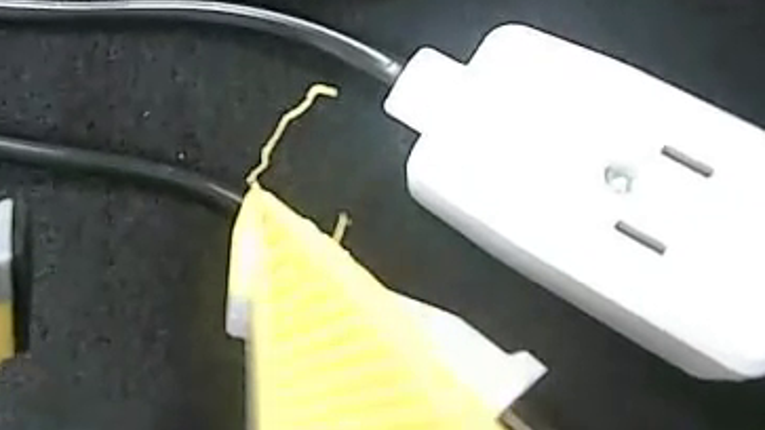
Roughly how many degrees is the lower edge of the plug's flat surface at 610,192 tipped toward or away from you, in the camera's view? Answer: 13 degrees toward me.
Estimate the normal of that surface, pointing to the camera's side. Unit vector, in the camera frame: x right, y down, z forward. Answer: x=0.01, y=-0.19, z=-0.98
